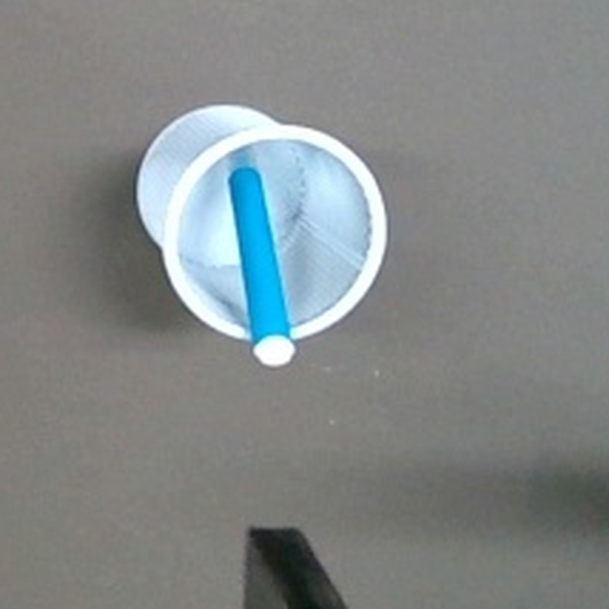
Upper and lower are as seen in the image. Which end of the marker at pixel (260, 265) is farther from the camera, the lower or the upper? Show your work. Ends: upper (243, 165); lower (277, 365)
Axis, lower to upper (right, down, forward): [-0.15, -0.83, 0.54]
Result: Upper
